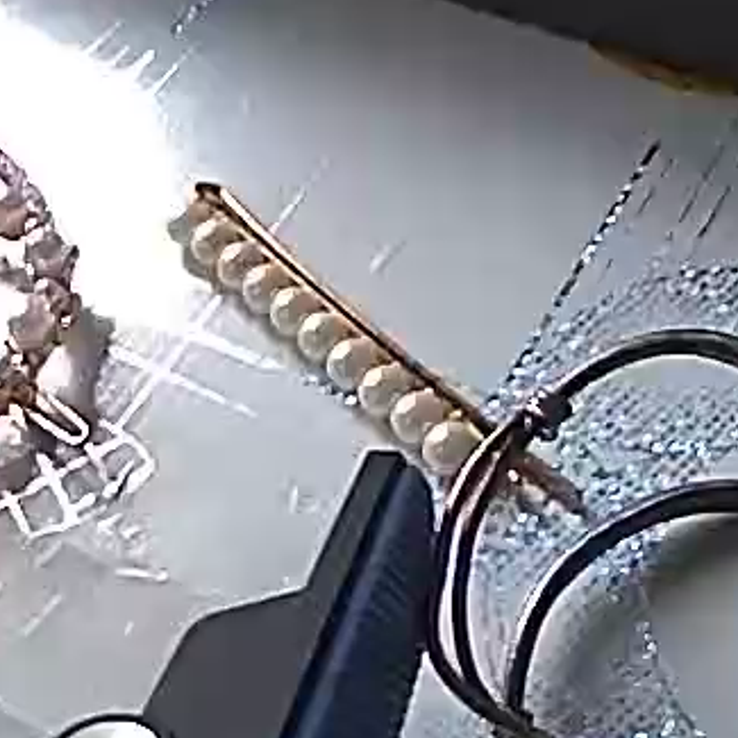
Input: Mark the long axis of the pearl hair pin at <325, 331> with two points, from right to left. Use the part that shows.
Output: <472, 456> and <182, 203>
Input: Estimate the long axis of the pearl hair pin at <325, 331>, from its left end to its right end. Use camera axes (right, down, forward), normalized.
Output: (0.64, 0.54, -0.55)
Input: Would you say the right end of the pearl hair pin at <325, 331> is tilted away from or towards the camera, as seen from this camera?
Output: Towards the camera
